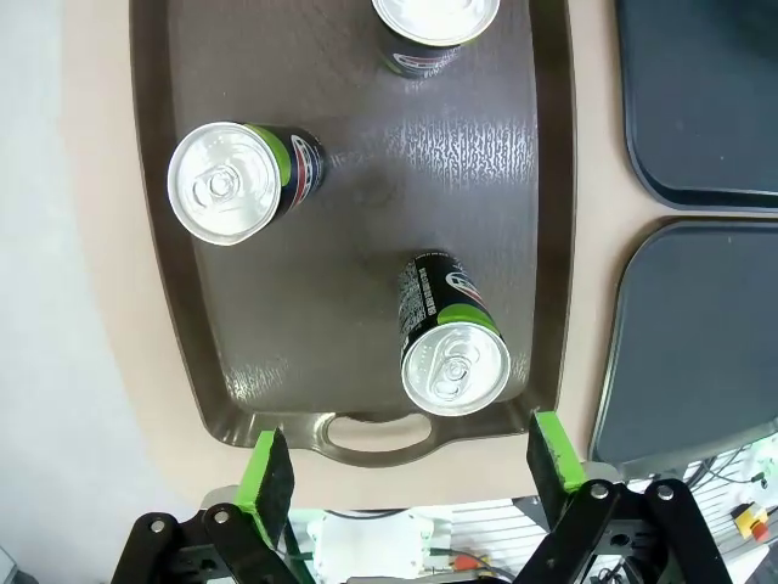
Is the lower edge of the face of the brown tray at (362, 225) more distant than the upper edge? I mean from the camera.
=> yes
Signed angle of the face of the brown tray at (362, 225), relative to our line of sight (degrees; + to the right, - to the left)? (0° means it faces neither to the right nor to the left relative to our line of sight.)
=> -3
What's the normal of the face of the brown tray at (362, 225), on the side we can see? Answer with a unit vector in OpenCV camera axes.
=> [0.01, 0.36, -0.93]
